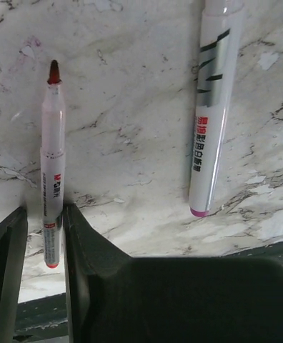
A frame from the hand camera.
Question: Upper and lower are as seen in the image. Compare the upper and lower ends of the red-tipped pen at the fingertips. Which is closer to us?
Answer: the upper end

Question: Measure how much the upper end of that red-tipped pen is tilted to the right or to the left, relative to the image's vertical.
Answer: 1° to the right

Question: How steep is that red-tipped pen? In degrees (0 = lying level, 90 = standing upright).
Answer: 4°

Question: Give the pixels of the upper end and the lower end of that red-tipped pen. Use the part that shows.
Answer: (54, 60) and (51, 267)

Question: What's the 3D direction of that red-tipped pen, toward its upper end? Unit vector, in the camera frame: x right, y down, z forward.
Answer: (0.22, -0.72, -0.65)

